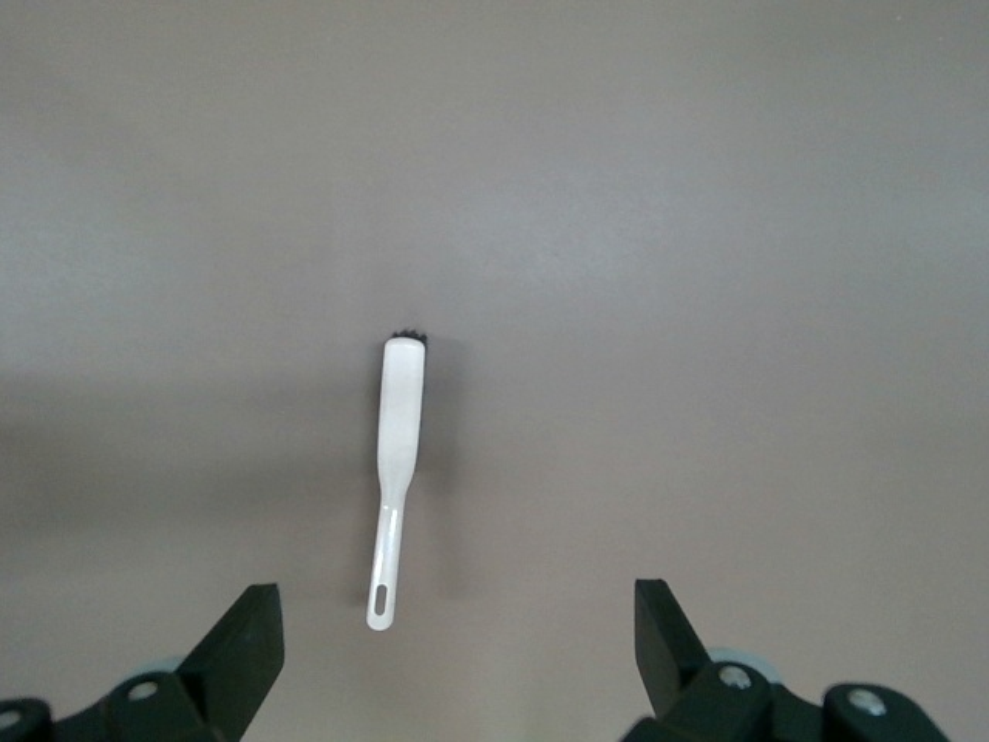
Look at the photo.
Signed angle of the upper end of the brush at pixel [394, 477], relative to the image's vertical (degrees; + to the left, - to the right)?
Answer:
-6
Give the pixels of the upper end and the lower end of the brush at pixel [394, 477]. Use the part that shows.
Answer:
[409, 336] and [377, 630]
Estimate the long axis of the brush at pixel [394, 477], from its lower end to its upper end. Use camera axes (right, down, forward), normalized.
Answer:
[0.12, -0.99, -0.06]
